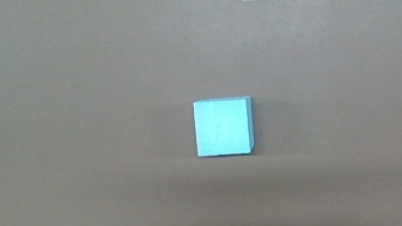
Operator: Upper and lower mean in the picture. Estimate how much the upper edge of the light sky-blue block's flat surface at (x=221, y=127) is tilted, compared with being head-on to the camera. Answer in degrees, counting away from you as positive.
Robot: -7
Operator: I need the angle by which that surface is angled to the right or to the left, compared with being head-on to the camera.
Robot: 10 degrees left
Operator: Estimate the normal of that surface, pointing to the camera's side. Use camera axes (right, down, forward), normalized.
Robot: (-0.22, 0.09, -0.97)
